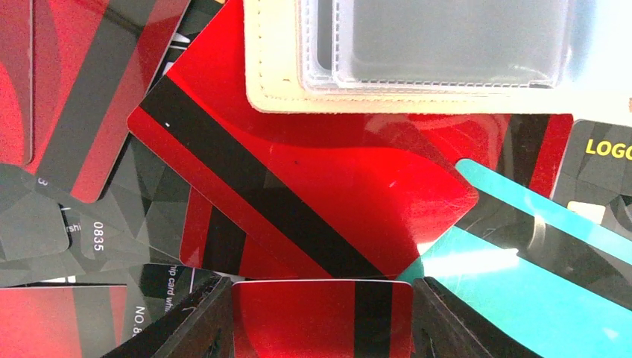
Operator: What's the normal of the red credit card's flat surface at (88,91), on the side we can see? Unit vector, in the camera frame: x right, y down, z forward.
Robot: [-0.03, 0.15, -0.99]
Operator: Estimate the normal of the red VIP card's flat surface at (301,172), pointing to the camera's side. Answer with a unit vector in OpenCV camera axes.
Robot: [0.02, 0.18, -0.98]
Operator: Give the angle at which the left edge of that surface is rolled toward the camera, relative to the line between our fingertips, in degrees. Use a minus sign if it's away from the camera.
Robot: 3
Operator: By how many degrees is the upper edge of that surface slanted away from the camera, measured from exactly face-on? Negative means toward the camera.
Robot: -9
